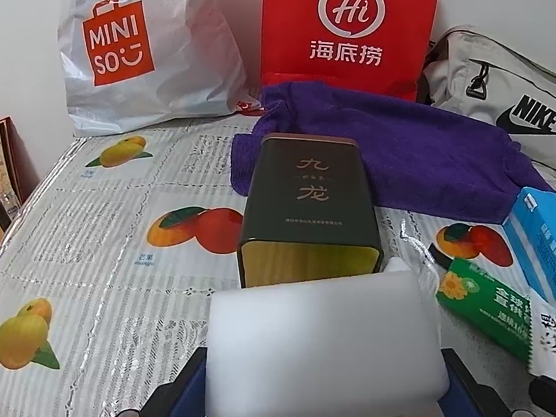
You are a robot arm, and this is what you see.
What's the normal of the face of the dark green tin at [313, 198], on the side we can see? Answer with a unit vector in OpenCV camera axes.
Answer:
x=0.01, y=-0.76, z=-0.65
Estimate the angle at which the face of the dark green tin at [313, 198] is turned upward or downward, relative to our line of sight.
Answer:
Up by 51°.
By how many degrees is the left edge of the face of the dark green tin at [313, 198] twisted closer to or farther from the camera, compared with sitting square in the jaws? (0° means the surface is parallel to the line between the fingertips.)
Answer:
Closer by 6°.
